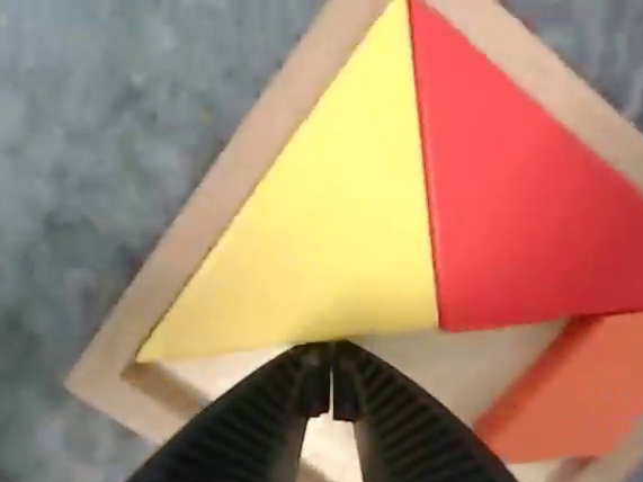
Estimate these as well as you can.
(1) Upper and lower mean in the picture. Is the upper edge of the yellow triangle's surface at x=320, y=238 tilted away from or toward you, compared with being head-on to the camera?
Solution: Toward.
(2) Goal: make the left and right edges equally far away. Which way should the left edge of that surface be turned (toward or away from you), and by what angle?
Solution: Turn it 4° toward me.
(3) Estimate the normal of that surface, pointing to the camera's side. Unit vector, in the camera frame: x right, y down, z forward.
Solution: x=-0.06, y=0.19, z=-0.98
